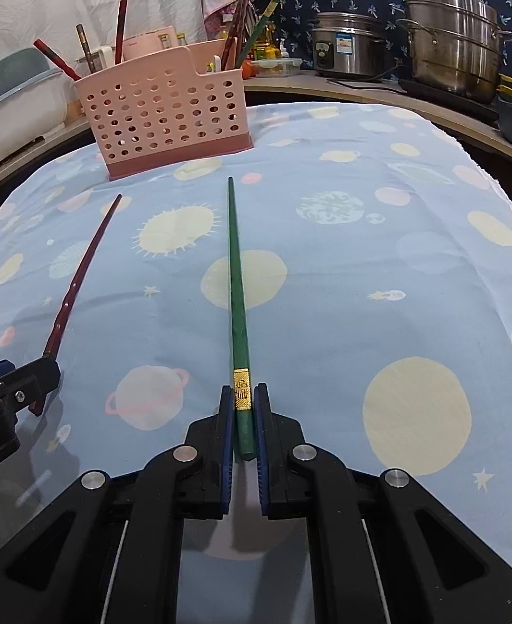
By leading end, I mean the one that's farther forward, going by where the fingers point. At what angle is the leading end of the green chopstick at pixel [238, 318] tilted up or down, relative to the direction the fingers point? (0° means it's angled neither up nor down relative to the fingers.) 36° up
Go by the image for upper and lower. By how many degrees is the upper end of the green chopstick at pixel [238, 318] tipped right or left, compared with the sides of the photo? 3° left
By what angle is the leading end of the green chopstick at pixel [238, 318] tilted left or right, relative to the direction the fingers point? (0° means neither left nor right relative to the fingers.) 4° left
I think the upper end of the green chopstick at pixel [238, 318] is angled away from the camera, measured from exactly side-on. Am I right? yes
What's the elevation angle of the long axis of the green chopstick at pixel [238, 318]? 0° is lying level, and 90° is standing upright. 2°
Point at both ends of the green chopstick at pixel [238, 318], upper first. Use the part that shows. [230, 177] and [247, 460]
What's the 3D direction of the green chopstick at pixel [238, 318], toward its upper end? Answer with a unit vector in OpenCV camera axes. (-0.08, -0.75, 0.66)
